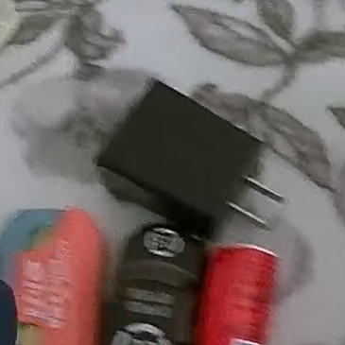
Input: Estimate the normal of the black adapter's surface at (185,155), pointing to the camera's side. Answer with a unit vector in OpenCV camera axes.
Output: x=0.03, y=-0.37, z=-0.93
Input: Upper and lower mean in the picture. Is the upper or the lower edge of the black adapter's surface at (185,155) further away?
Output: The upper edge.
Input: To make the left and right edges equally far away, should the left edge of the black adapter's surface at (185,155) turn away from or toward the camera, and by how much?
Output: Turn it away from the camera by 3°.
